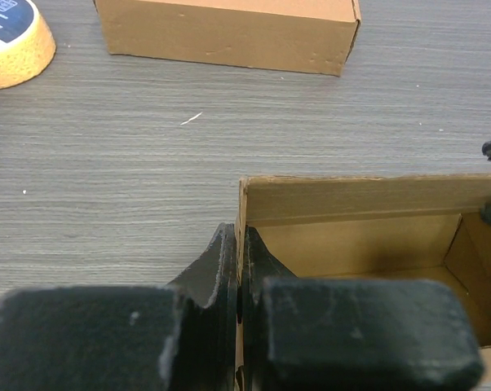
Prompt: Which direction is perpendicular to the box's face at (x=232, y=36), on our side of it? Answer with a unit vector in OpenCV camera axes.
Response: x=-0.06, y=0.83, z=-0.55

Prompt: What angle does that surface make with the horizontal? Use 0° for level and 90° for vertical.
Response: 86 degrees

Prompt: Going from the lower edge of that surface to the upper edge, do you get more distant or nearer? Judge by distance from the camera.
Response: nearer

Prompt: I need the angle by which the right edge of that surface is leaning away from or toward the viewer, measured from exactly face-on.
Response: 6 degrees toward

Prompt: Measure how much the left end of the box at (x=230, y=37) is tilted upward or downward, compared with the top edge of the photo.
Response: 2 degrees up

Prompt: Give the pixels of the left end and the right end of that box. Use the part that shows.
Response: (x=99, y=32) and (x=356, y=42)

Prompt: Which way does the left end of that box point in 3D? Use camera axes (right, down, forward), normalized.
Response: x=-1.00, y=-0.05, z=0.02

